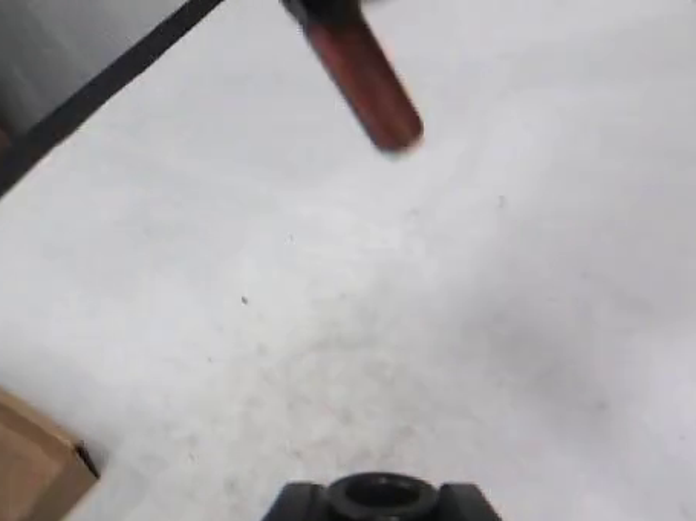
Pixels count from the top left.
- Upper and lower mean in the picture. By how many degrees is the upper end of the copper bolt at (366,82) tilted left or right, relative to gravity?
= Left by 26 degrees.
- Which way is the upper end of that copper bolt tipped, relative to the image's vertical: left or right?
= Left.
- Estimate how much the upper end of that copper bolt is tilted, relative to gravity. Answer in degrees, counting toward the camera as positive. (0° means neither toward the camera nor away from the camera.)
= -6
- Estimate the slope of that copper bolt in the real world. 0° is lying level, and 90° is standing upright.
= 63 degrees.
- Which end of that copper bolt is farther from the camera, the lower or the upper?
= Lower.
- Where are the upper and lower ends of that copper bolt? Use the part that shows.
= (324,11) and (406,148)
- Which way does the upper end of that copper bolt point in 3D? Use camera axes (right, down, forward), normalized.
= [-0.49, -0.64, -0.59]
